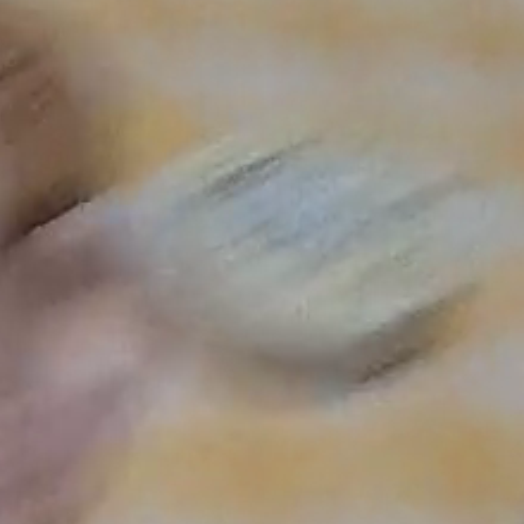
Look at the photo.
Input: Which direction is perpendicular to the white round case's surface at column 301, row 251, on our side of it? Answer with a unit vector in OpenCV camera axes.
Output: x=0.21, y=-0.65, z=-0.73
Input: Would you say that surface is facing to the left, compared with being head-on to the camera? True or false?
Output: False
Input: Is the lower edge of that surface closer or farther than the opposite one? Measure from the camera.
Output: Closer
